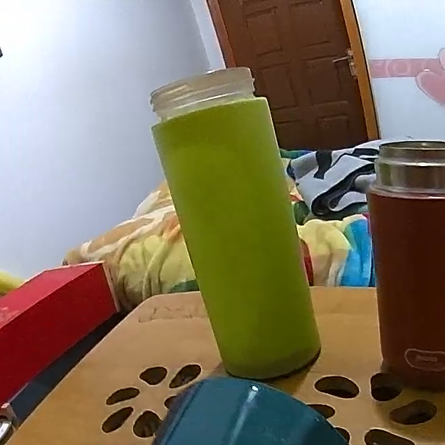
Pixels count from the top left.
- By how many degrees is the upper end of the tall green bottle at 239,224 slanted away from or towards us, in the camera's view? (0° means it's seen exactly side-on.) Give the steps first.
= Ends: upper 196,75; lower 280,377
Axis, lower to upper (right, down, forward): x=-0.27, y=-0.94, z=-0.21
Result: 15 deg towards us.
